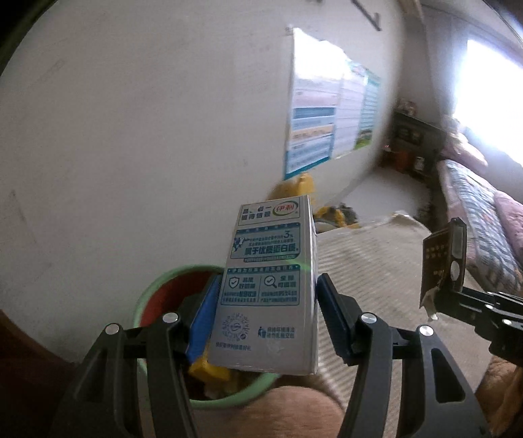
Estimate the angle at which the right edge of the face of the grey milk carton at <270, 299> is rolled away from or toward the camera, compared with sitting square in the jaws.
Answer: 15 deg toward
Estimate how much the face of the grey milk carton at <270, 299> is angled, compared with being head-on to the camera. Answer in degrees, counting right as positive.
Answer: -15
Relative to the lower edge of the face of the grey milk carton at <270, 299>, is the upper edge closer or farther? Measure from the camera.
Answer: Farther
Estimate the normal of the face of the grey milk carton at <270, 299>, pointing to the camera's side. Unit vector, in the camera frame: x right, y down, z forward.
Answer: [-0.28, -0.66, -0.70]
